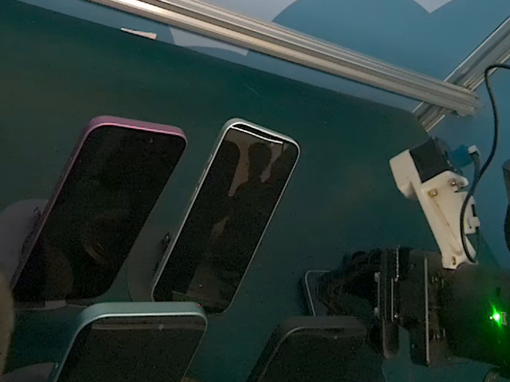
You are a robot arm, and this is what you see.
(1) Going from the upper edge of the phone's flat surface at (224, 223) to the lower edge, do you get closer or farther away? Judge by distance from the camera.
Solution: Farther away
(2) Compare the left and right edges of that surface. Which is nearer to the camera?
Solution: The left edge
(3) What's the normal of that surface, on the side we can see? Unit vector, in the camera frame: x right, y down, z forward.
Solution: x=0.35, y=0.51, z=-0.79
